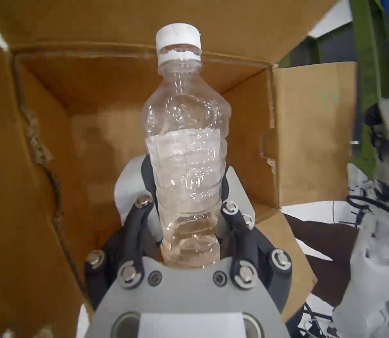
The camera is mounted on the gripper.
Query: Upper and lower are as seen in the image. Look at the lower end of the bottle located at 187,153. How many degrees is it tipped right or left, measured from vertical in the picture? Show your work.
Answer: Ends: lower 195,267; upper 178,23
Result: Right by 4 degrees.
